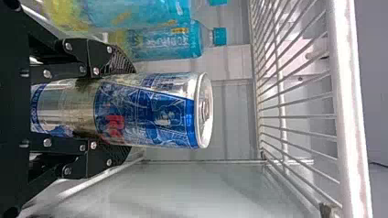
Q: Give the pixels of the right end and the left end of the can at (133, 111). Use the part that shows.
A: (212, 112) and (30, 109)
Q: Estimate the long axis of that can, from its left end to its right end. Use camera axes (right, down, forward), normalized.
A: (0.98, 0.01, -0.17)
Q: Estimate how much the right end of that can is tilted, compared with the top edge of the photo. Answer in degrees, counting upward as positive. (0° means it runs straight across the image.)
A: -1
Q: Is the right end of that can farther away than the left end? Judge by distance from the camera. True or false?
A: False
